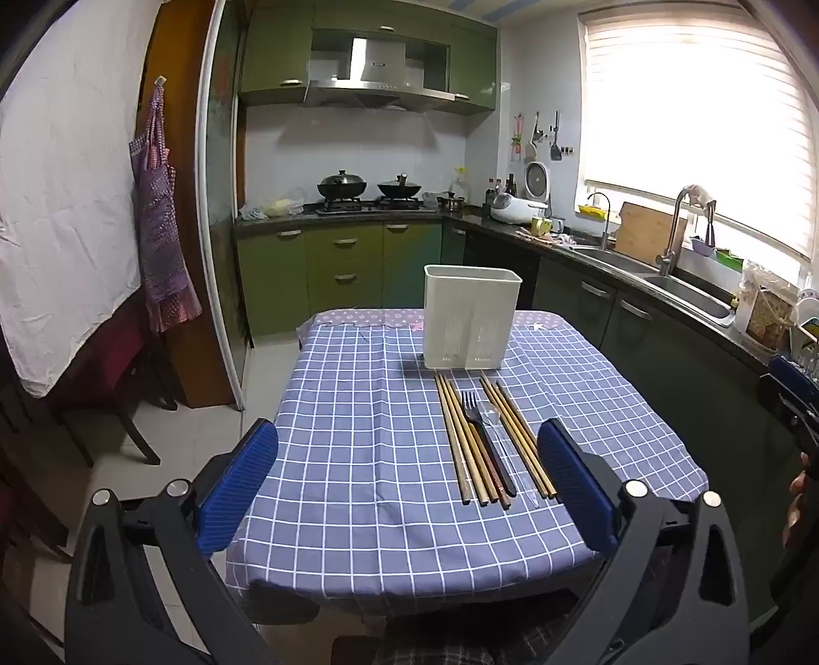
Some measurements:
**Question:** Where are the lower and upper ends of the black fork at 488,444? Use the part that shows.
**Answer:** 514,496 and 462,392

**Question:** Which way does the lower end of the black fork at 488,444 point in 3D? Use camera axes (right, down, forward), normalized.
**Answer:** (0.20, 0.49, -0.85)

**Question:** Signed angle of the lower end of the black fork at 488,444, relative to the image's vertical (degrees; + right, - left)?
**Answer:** 26

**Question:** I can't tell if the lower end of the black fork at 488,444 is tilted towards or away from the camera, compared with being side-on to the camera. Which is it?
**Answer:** Towards.

